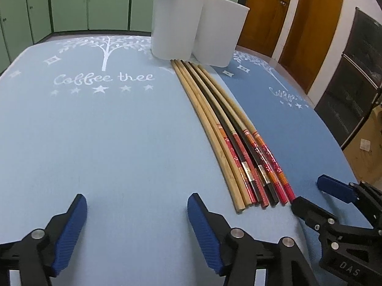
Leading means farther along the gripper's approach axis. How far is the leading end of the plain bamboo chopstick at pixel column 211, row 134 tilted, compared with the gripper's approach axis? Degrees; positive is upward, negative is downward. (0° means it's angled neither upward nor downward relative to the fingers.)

37

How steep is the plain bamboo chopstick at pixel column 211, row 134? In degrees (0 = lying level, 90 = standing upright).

0°

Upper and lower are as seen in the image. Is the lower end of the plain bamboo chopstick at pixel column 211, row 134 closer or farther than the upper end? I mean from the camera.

Closer

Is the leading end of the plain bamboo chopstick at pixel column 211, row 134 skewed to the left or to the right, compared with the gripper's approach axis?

To the left

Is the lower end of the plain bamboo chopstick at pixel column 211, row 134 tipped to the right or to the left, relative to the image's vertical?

To the right

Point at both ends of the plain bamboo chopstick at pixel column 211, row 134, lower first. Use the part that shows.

column 242, row 211 and column 171, row 60

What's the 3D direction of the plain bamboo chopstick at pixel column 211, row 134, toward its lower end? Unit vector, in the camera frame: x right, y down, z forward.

(0.29, 0.77, -0.57)

